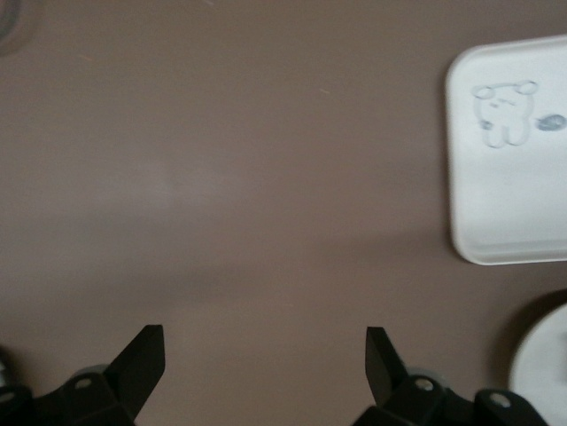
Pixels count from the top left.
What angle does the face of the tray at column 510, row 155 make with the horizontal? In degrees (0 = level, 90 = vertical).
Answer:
0 degrees
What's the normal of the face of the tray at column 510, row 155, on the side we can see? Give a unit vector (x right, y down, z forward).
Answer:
[-0.12, 0.11, -0.99]
